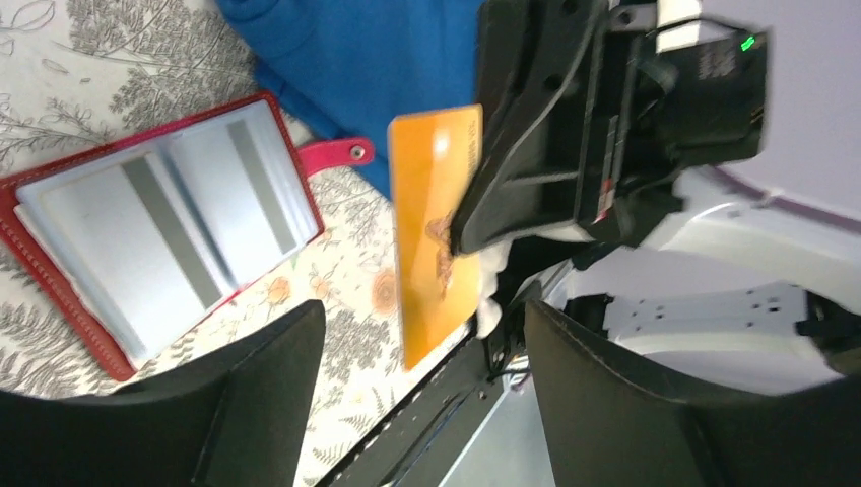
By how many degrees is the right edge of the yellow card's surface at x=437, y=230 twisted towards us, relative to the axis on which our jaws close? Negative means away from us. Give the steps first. Normal (right, down, forward): [0.78, 0.16, -0.60]
Line between the fingertips: [1.00, 0.00, 0.00]
Result: -52
